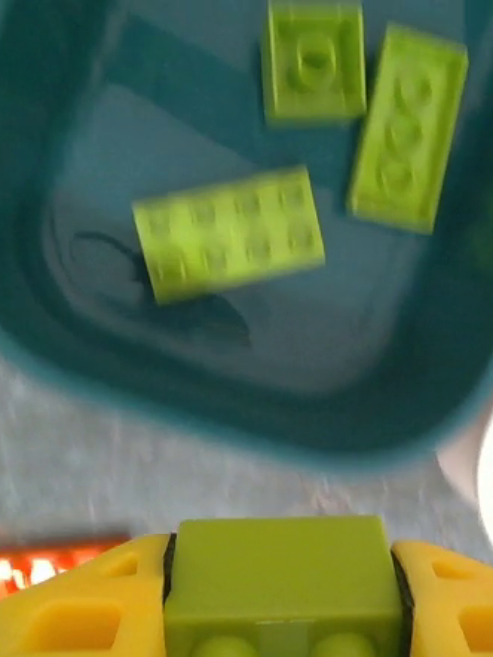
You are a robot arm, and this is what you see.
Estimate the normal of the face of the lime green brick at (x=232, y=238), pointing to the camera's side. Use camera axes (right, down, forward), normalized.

(0.13, 0.07, -0.99)

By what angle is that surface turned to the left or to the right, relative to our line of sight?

To the right by 6 degrees

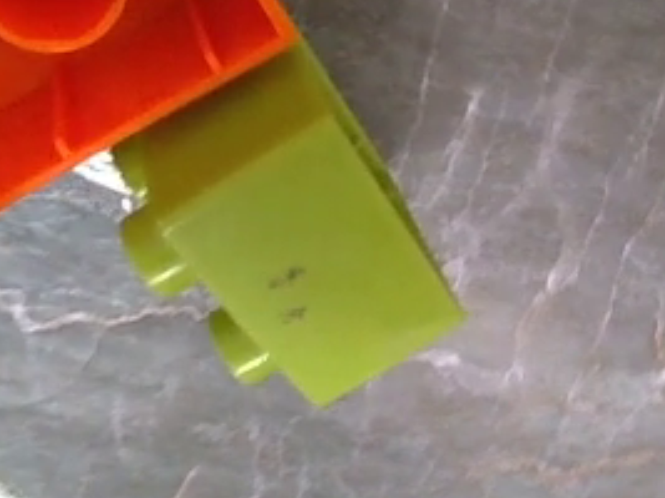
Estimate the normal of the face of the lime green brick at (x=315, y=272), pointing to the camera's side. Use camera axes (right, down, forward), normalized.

(0.23, 0.59, -0.78)

